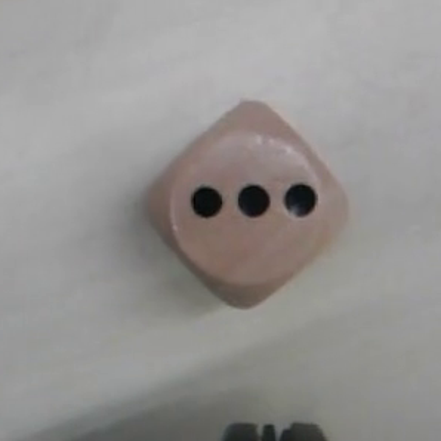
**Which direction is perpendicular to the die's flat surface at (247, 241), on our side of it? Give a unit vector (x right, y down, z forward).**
[-0.01, -0.07, -1.00]

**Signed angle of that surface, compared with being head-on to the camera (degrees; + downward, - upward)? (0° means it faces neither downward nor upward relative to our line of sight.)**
-2

